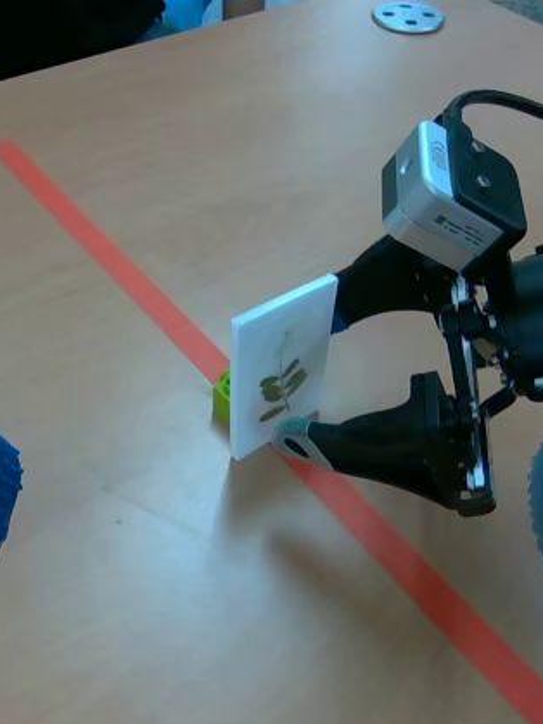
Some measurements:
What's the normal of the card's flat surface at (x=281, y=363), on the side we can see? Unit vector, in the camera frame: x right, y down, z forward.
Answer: x=0.63, y=0.52, z=-0.58
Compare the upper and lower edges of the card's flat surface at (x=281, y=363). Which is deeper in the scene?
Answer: lower
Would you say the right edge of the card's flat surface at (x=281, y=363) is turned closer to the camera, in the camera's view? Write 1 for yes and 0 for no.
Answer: 0
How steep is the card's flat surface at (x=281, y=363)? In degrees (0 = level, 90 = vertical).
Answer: 83°
